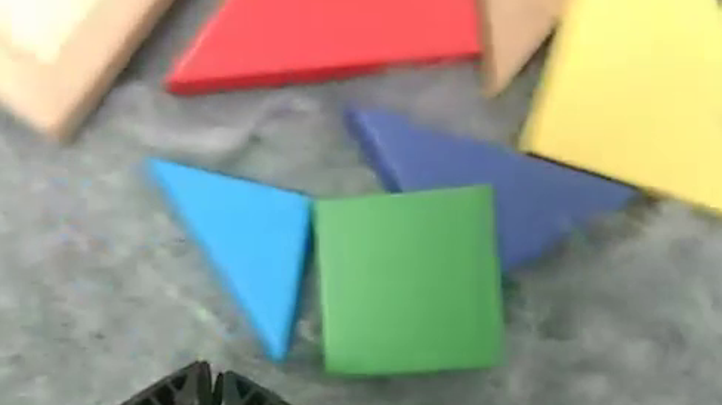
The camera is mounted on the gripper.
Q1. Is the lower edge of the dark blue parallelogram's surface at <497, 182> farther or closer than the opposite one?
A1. closer

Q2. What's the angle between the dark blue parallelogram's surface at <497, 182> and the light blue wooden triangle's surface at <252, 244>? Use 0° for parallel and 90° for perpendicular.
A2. 3°

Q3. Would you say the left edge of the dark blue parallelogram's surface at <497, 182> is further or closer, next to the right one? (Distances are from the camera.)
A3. closer

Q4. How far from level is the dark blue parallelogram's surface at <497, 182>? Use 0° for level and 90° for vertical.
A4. 3°

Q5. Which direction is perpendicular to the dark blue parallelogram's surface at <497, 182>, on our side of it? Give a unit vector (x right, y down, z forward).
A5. [0.25, -0.15, -0.95]

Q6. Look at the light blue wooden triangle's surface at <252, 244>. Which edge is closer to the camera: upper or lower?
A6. lower

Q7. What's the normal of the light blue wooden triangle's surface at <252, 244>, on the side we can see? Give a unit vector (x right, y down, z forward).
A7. [0.24, -0.20, -0.95]

